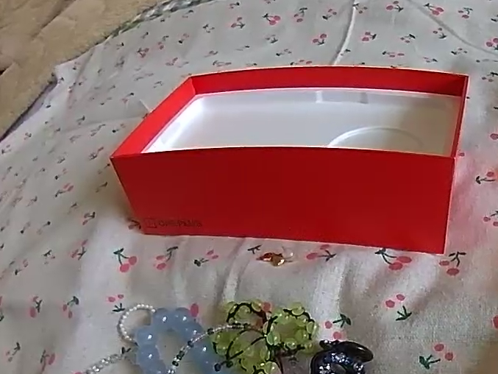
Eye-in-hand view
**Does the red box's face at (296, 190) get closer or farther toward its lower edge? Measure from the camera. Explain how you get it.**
Normal (right, down, forward): x=-0.37, y=0.61, z=-0.70
Result: Farther.

